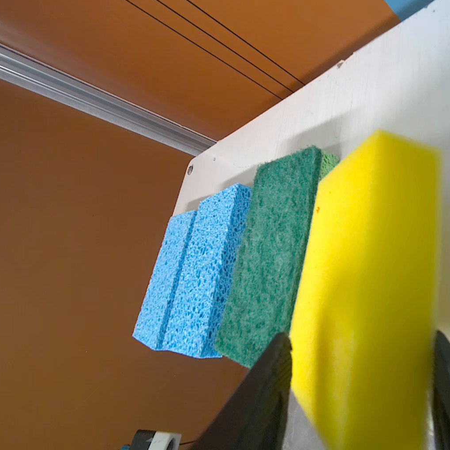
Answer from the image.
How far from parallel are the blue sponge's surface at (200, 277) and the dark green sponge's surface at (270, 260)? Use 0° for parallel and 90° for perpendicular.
1 deg

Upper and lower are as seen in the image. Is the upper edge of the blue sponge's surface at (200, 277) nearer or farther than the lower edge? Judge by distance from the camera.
farther

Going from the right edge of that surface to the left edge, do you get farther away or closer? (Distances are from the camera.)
farther away

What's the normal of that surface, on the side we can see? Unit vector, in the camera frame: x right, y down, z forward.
[-0.89, -0.26, -0.38]

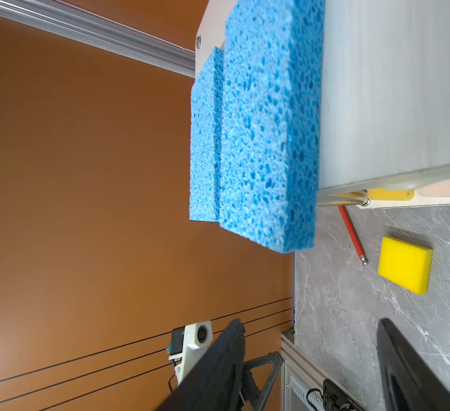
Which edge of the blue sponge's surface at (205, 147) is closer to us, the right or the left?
right

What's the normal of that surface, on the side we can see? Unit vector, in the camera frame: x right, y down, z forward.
[-0.94, -0.01, -0.33]

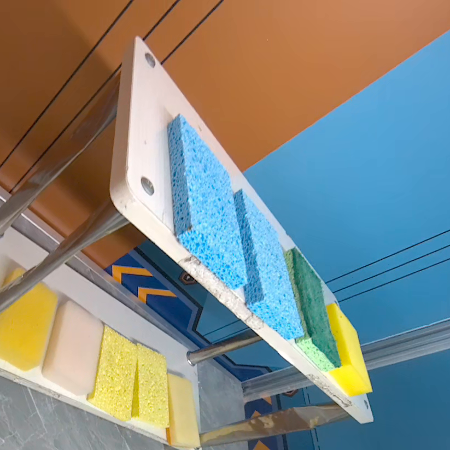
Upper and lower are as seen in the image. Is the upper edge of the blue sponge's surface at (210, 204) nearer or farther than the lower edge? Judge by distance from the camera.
farther

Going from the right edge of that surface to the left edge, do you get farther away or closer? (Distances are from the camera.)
closer

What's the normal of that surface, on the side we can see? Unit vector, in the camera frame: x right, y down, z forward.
[0.84, -0.45, -0.31]

